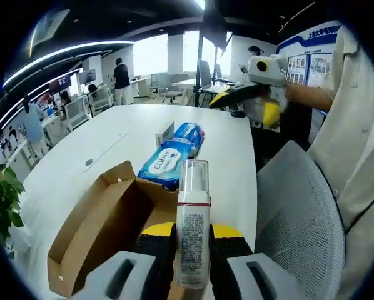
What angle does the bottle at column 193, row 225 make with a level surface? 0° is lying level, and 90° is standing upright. 26°
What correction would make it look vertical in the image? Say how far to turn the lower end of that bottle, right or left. 0°
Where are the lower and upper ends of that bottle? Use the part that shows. column 192, row 288 and column 193, row 160
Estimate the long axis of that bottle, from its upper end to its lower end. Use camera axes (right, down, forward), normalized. [-0.03, 0.88, -0.48]
